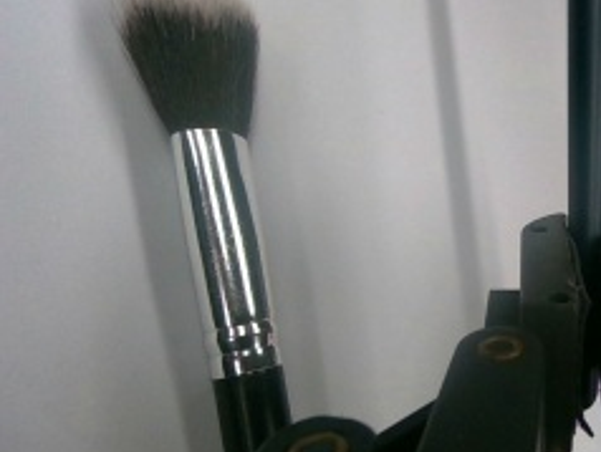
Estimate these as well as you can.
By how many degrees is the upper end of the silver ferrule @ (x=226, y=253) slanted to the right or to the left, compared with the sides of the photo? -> 8° to the left.
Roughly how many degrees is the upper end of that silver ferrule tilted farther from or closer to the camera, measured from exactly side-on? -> 10° farther from the camera.
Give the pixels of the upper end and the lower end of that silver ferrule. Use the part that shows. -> (x=209, y=129) and (x=243, y=374)
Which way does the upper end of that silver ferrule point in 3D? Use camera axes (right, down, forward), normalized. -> x=-0.13, y=-0.97, z=0.19
